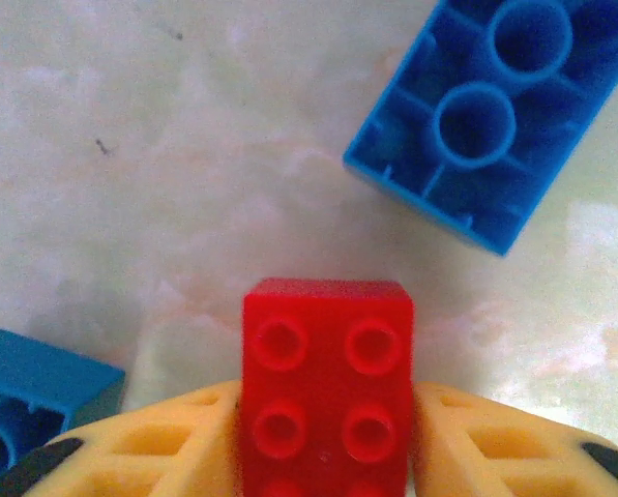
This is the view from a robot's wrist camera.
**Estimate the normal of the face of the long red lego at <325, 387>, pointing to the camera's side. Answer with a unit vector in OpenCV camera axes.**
x=-0.05, y=0.11, z=-0.99

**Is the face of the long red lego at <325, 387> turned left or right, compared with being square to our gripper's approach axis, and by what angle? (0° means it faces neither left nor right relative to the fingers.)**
0°

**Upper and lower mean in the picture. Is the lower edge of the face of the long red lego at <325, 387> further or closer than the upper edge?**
Further

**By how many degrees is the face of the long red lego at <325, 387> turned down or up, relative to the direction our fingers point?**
23° up

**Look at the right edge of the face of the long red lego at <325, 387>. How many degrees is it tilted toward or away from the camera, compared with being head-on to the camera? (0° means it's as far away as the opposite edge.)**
1° toward

